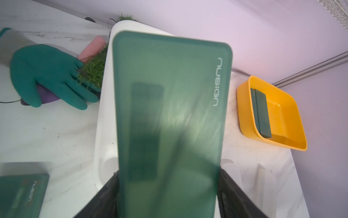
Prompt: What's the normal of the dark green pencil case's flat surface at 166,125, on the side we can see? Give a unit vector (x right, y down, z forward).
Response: [0.16, 0.15, -0.97]

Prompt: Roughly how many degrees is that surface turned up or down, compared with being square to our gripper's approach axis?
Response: 19° up

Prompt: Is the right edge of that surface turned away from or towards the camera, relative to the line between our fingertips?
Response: away from the camera

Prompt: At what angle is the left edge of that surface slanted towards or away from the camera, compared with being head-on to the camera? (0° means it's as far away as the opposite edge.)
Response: 6° towards the camera

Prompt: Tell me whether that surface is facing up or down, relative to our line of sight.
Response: down

